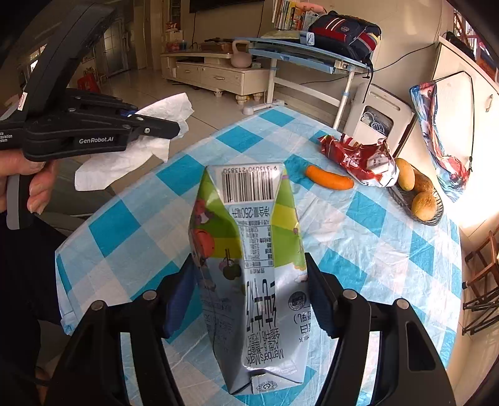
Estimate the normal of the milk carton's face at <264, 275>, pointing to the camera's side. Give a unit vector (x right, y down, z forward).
(0.22, -0.34, -0.92)
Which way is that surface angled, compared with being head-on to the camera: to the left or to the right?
to the right
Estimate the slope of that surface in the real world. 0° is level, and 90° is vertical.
21°
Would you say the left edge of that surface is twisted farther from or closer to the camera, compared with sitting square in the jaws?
closer to the camera
